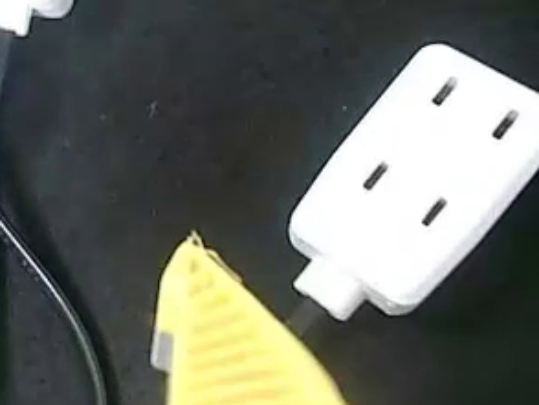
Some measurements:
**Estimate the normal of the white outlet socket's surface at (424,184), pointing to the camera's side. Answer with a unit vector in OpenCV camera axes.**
x=0.01, y=-0.18, z=-0.98

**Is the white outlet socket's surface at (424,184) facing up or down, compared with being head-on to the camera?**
up

